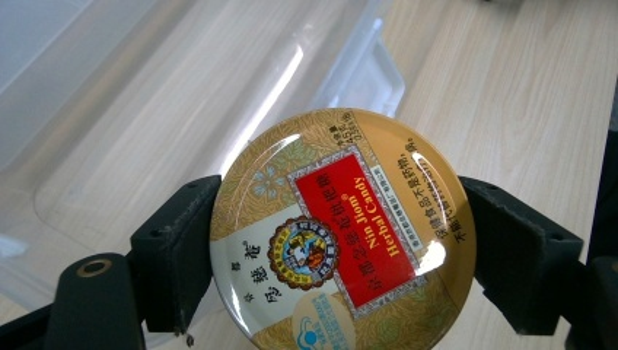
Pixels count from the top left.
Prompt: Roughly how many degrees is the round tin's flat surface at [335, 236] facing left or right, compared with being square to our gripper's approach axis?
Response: 1° right.

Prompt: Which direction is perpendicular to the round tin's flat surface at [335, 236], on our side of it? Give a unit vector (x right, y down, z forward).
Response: (0.01, -0.15, -0.99)

